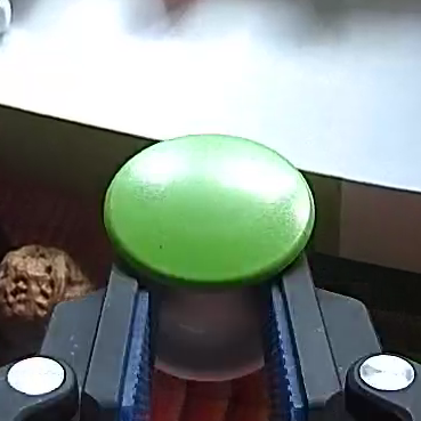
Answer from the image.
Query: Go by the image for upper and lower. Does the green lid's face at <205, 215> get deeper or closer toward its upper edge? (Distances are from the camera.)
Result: deeper
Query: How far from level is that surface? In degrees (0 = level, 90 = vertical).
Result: 8 degrees
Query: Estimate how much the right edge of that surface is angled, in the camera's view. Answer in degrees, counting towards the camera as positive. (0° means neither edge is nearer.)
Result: 1
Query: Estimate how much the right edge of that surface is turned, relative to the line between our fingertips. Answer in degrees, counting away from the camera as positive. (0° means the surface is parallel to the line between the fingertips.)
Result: -1
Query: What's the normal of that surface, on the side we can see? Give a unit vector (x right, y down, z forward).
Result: [-0.01, -0.64, -0.77]
